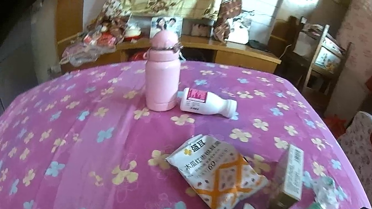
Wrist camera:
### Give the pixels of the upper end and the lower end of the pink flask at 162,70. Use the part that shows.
166,30 and 161,111

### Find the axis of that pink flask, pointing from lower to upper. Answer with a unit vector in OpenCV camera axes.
x=0.07, y=-0.89, z=-0.45

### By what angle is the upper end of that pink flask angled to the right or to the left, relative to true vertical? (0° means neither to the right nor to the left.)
To the right by 1 degree.

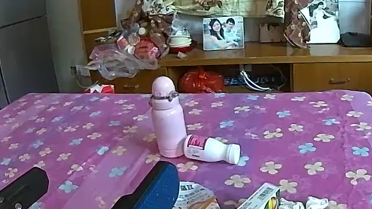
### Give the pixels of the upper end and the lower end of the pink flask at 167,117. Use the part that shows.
163,76 and 173,157

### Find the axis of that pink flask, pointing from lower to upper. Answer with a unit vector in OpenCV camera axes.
x=-0.08, y=-0.96, z=-0.28

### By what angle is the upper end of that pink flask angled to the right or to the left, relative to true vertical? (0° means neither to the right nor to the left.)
To the right by 4 degrees.

